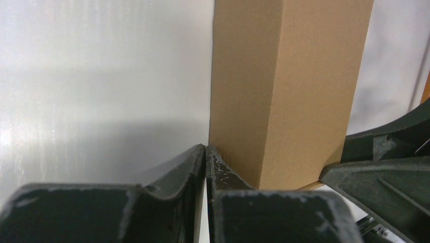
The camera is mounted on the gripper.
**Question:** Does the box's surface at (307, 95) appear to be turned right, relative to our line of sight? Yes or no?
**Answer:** yes

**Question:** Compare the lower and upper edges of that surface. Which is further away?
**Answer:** the lower edge

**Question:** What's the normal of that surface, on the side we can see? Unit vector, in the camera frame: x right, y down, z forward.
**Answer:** [0.52, 0.22, -0.82]

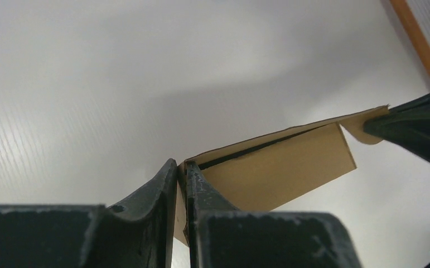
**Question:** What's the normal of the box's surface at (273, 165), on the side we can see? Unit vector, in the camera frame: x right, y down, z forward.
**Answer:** [0.44, -0.01, -0.90]

